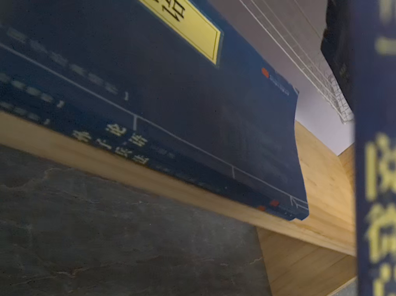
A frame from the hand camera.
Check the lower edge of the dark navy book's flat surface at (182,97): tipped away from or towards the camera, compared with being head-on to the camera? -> towards
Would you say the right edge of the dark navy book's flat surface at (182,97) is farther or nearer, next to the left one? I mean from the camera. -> farther
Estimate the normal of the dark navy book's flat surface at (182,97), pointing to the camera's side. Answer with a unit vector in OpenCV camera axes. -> x=0.56, y=-0.49, z=-0.67
